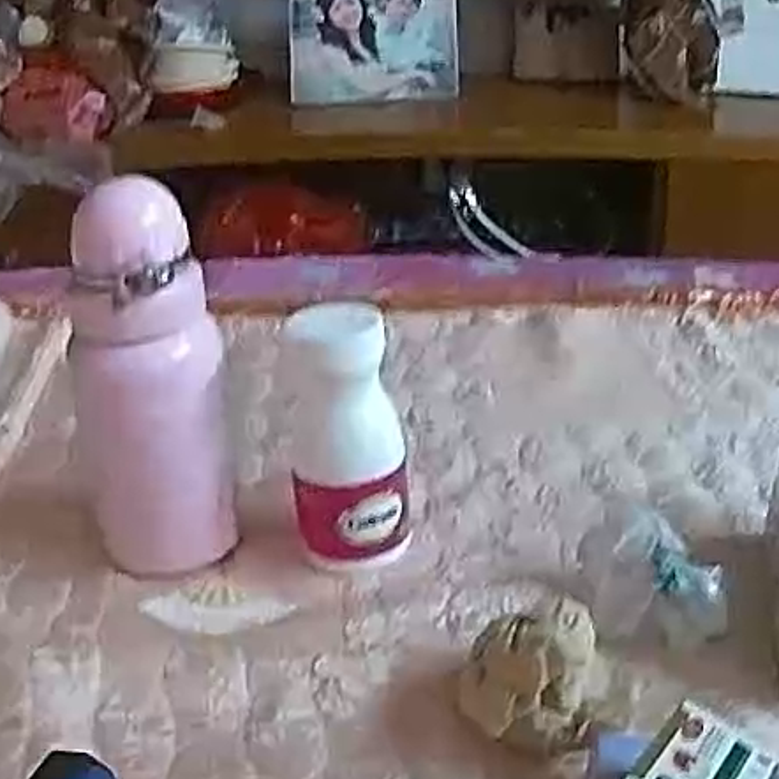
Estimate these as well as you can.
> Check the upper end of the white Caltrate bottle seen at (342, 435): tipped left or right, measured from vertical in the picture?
Left.
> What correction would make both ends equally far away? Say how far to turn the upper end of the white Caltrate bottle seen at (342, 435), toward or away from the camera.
Turn it away from the camera by 20 degrees.
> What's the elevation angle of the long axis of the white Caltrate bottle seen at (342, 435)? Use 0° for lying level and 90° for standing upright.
81 degrees.
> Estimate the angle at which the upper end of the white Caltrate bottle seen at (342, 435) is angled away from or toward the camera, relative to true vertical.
Away by 8 degrees.
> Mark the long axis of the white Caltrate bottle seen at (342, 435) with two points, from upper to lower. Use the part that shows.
(323, 304) and (363, 567)
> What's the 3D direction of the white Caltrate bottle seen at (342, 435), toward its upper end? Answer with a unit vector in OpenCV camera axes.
[-0.13, -0.94, -0.31]
